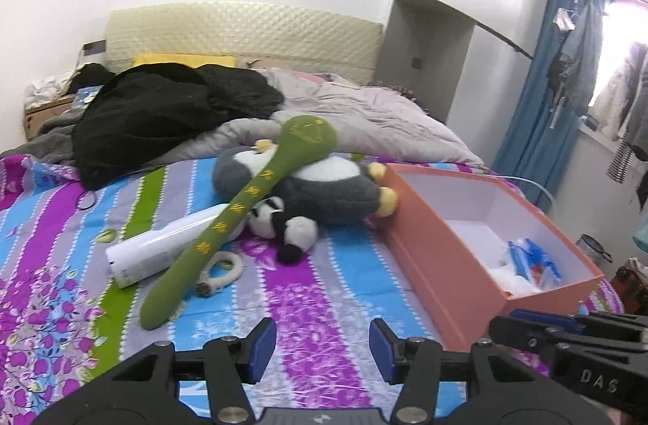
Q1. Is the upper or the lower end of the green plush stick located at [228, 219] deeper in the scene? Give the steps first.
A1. Ends: upper [325, 120]; lower [142, 327]
Axis, lower to upper (right, down, forward): x=0.47, y=-0.65, z=0.60
Result: upper

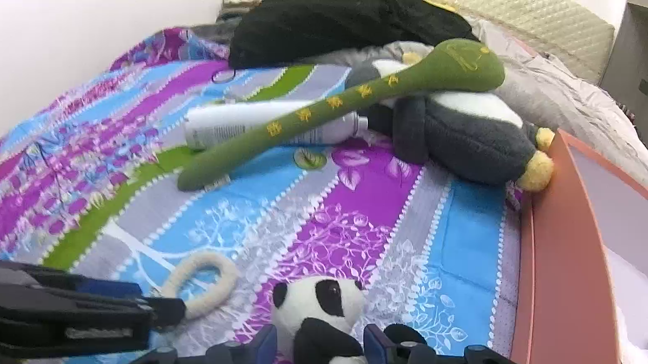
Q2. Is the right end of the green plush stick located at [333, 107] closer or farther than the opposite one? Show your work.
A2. Ends: right [499, 56]; left [177, 186]
Axis, left to right (right, down, forward): x=0.90, y=-0.43, z=0.11
Result: farther

